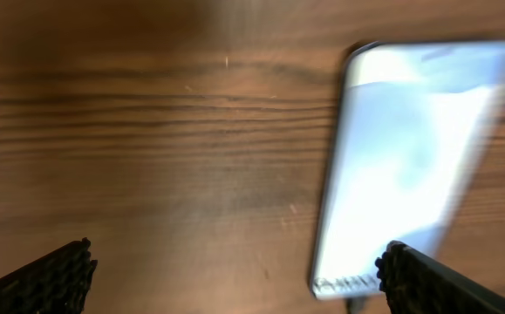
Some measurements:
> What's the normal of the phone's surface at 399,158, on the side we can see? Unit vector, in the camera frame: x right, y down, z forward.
[0.20, 0.41, -0.89]
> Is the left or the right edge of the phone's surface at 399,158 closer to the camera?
The left edge.
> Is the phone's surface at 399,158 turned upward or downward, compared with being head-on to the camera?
Downward.
